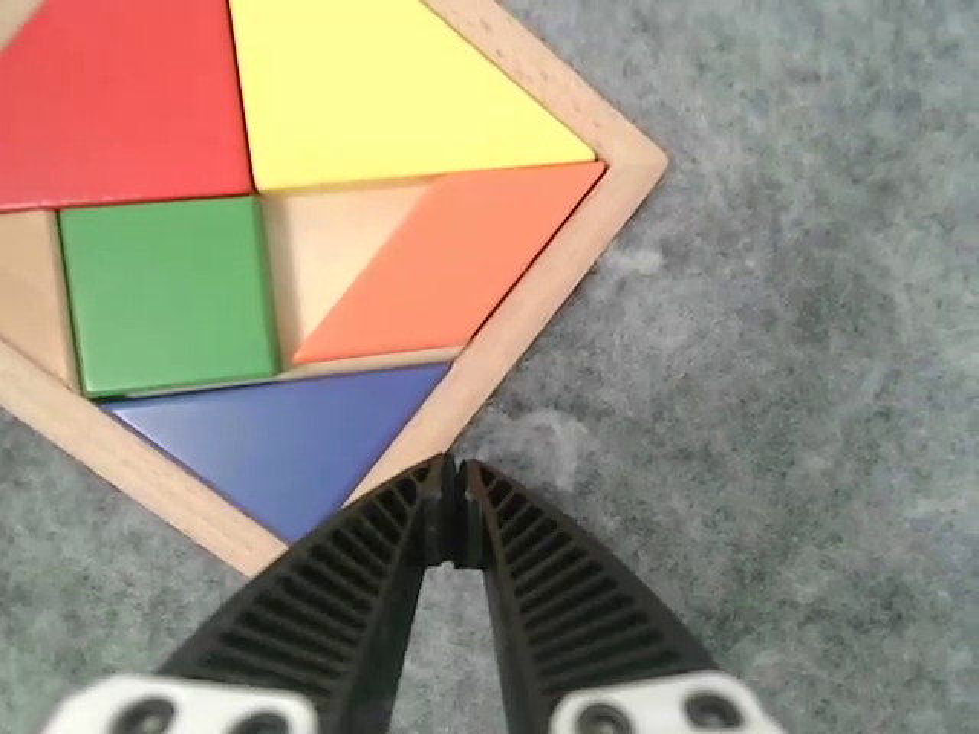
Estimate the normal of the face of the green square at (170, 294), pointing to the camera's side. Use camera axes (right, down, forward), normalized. [0.11, 0.02, -0.99]
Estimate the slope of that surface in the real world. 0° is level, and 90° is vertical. 1 degree
